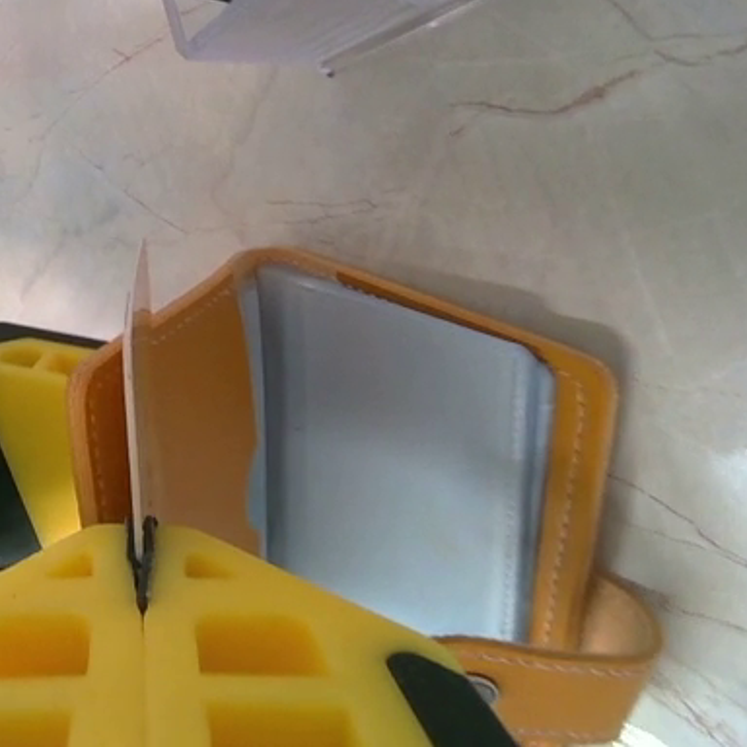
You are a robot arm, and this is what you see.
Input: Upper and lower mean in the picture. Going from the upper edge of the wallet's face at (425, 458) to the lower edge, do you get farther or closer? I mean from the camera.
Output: farther
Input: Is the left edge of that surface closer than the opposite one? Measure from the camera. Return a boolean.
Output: false
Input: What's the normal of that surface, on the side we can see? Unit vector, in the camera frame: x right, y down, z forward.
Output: (-0.53, 0.29, -0.80)
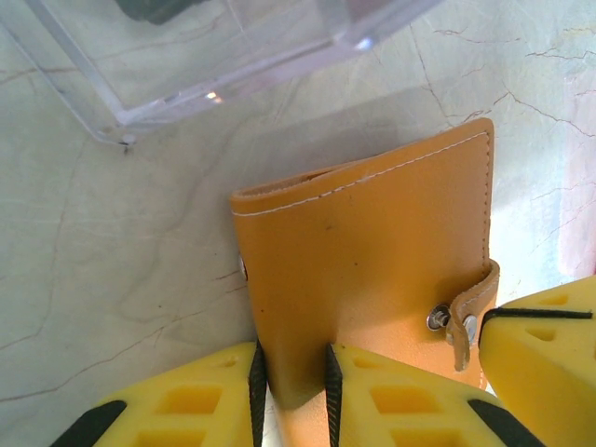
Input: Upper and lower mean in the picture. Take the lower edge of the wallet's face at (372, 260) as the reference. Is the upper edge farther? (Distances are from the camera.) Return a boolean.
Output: false
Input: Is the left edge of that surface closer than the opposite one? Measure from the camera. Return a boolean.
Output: true
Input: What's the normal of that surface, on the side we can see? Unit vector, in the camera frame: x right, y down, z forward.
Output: (0.48, 0.25, -0.84)
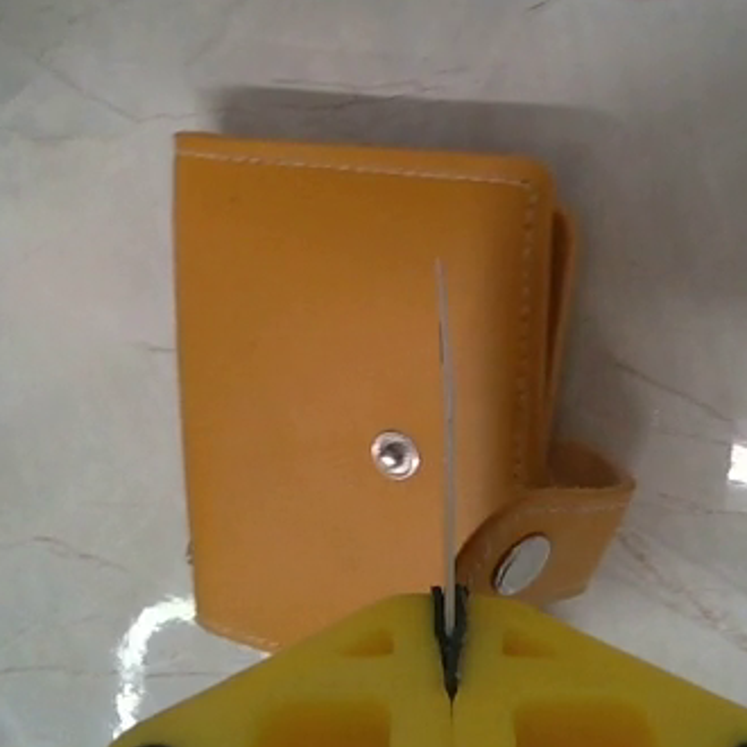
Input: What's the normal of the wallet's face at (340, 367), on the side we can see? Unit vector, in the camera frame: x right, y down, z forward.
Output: (-0.52, 0.31, -0.80)
